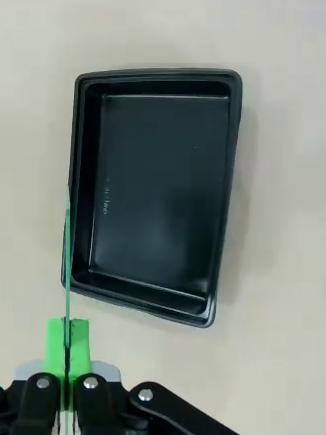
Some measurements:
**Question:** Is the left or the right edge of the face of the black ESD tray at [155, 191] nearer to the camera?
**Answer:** The right edge.

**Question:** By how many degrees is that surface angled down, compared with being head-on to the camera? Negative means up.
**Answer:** 0

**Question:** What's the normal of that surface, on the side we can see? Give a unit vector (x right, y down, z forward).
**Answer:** (-0.32, 0.06, -0.95)

